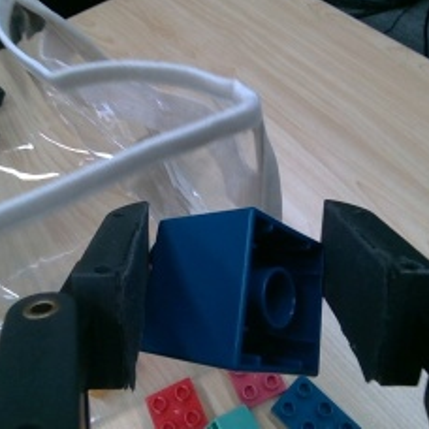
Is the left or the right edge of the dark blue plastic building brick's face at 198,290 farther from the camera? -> left
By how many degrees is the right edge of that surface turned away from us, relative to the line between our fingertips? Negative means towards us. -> -38
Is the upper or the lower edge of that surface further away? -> upper
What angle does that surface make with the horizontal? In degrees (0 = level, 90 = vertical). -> 33 deg
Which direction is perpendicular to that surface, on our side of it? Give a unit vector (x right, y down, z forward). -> x=-0.58, y=-0.31, z=-0.76
